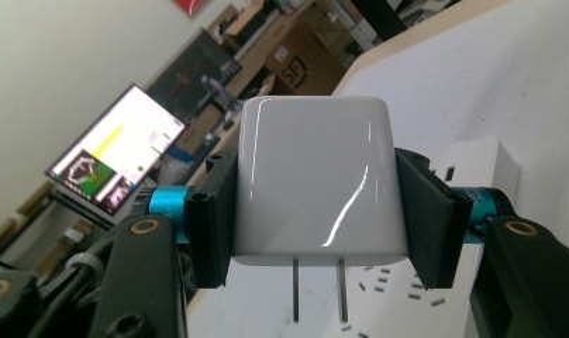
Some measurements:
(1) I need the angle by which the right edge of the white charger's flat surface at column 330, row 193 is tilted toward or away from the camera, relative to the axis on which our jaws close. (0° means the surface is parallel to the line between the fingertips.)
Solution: 1° away.
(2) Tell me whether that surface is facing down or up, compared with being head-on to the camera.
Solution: Up.
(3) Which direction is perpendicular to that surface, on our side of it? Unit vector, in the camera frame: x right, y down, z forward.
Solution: [0.01, -0.34, -0.94]
